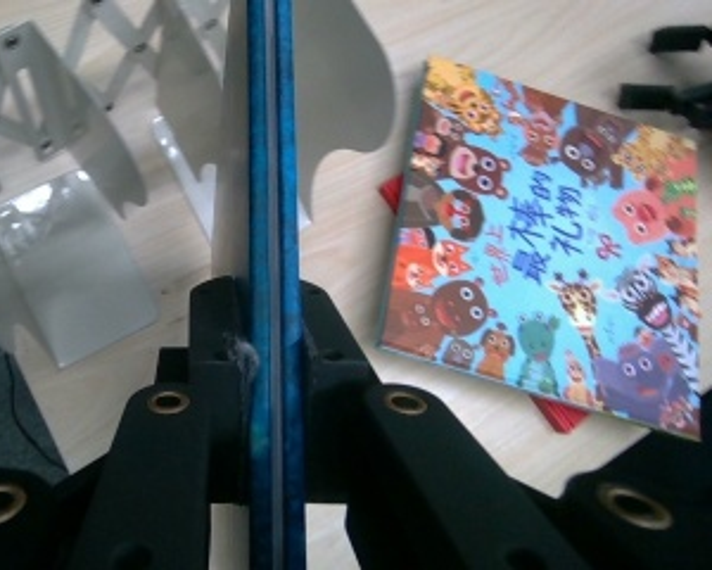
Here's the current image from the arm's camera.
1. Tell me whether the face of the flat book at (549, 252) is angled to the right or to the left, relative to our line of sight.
right
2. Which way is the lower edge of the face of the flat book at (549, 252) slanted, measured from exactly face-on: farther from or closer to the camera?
closer
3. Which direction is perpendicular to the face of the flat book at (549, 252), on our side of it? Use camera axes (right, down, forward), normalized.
(0.38, -0.26, -0.89)
